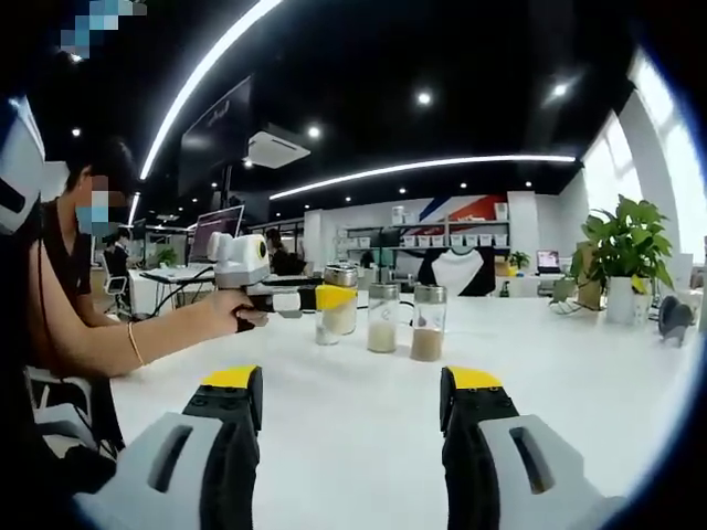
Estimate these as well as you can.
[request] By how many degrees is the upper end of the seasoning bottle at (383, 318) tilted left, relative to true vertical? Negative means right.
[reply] 3
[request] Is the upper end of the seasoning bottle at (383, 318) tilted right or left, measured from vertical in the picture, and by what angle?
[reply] left by 1°
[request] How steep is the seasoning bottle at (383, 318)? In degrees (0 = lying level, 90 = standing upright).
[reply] 87°
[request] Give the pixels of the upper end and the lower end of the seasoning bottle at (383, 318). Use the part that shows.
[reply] (382, 283) and (383, 352)
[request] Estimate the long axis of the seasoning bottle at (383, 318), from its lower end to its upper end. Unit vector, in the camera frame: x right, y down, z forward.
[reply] x=-0.04, y=-1.00, z=-0.04
